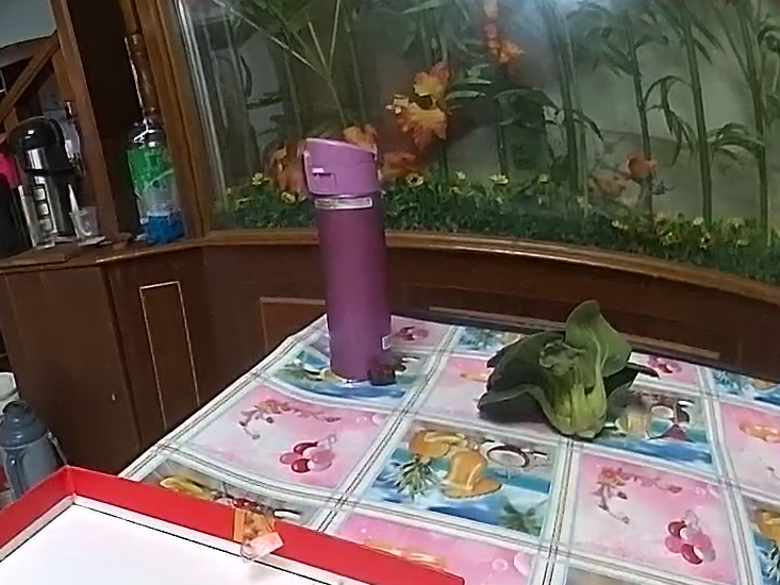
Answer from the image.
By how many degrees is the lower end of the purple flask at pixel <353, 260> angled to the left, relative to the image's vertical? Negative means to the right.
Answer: -6
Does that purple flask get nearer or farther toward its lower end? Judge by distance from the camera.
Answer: farther
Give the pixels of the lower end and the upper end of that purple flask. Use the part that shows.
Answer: <362, 385> and <336, 136>
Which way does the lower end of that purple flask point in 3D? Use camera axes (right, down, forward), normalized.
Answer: [0.03, 0.97, 0.26]
